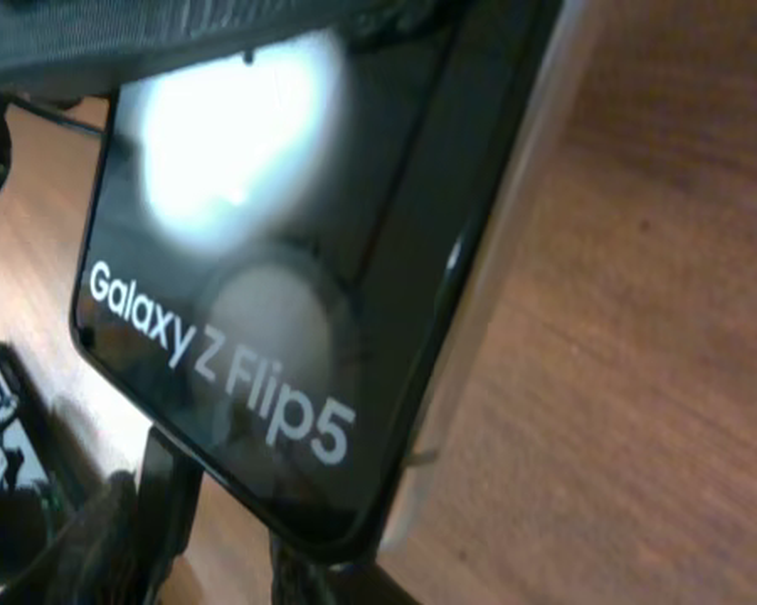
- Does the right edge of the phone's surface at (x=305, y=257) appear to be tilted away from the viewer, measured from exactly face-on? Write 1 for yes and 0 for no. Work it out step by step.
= Normal (right, down, forward): x=-0.47, y=0.00, z=-0.88
Result: 0
